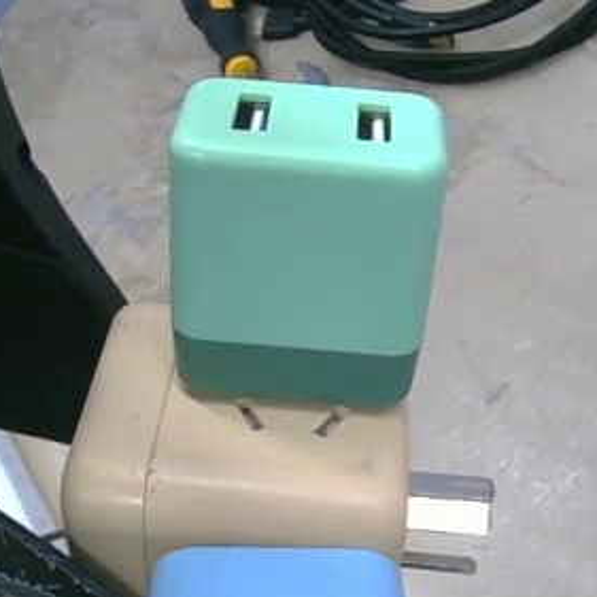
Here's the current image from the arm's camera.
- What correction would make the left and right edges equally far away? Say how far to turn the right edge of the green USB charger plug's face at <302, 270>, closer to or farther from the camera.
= turn it farther from the camera by 5°
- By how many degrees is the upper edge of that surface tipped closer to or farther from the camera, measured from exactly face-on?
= closer to the camera by 31°
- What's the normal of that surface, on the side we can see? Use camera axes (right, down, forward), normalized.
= [-0.07, 0.53, -0.84]
